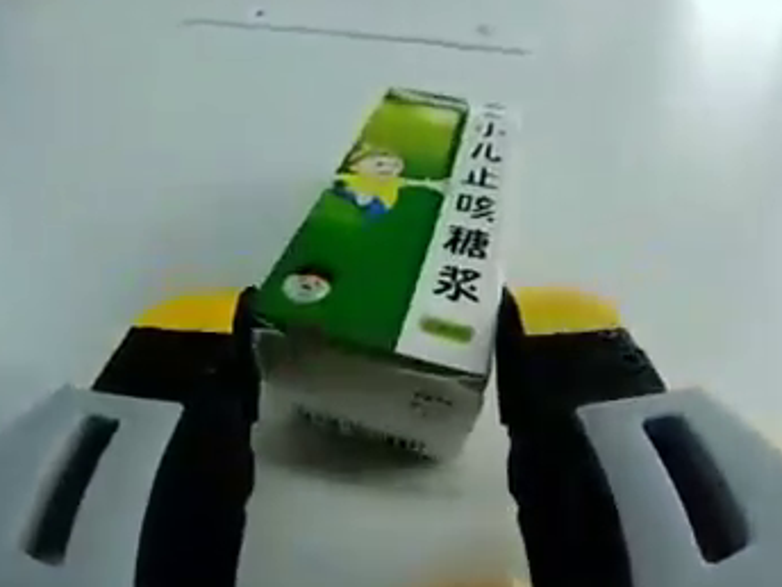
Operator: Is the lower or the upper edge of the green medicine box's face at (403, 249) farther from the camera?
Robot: The upper edge.
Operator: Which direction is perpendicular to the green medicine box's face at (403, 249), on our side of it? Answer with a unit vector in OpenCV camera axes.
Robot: (0.08, -0.64, -0.77)
